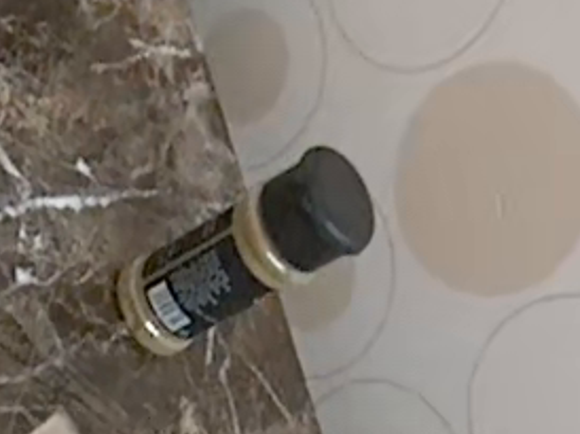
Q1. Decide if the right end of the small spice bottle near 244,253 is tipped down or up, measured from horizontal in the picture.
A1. Up.

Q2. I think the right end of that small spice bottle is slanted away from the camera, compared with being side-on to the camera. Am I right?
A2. No.

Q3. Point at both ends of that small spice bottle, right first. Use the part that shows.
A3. 363,184 and 127,322

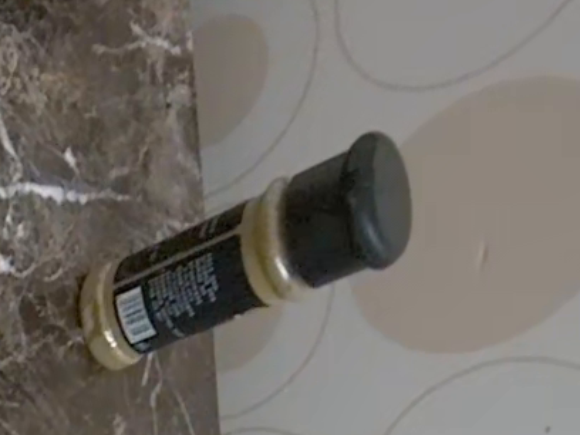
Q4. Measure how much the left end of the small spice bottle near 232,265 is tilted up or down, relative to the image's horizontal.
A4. Down by 23°.

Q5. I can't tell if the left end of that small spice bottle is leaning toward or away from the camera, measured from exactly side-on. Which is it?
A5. Away from the camera.

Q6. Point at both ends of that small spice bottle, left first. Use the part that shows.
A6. 82,330 and 409,189

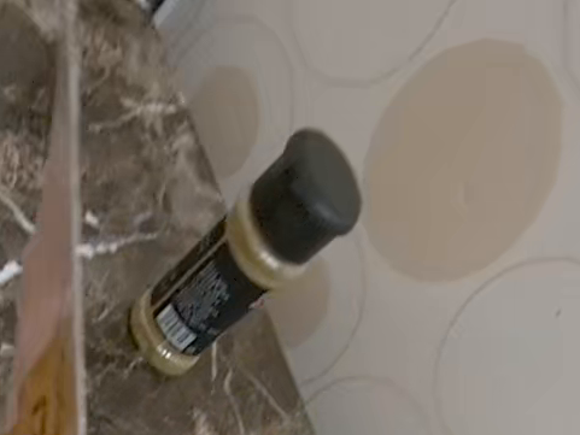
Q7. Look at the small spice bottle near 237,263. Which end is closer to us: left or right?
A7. The right end.

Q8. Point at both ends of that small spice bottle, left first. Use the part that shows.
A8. 142,354 and 346,159

